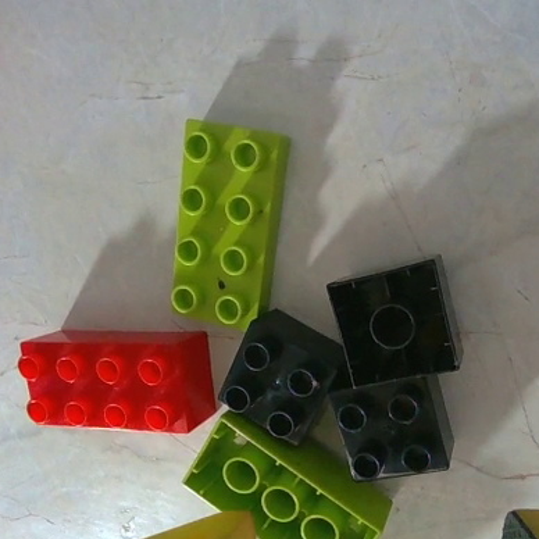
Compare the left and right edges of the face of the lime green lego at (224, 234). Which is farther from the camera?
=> left
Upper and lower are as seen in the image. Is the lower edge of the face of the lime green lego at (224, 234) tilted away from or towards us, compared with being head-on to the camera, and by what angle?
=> away by 5 degrees
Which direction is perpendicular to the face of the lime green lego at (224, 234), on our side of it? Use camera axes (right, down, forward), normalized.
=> x=-0.38, y=0.13, z=-0.92
